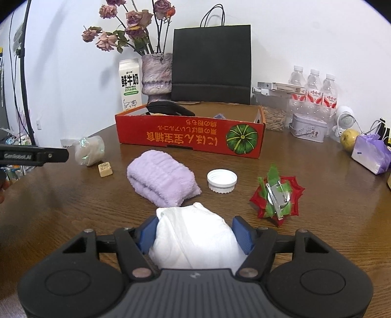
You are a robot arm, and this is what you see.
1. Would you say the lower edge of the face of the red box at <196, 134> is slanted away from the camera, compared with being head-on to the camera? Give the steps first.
Normal (right, down, forward): (-0.29, 0.46, -0.84)
Result: yes
